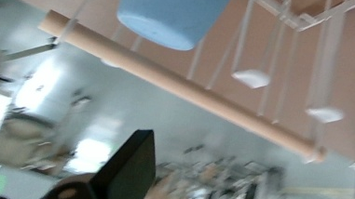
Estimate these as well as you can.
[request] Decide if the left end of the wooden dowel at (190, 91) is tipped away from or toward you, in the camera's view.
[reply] Toward me.
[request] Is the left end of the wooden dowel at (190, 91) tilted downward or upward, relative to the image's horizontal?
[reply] Upward.
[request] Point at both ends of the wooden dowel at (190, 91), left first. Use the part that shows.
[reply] (42, 18) and (324, 157)
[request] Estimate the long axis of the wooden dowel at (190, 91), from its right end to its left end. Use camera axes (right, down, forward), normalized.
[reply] x=-0.85, y=-0.43, z=-0.30
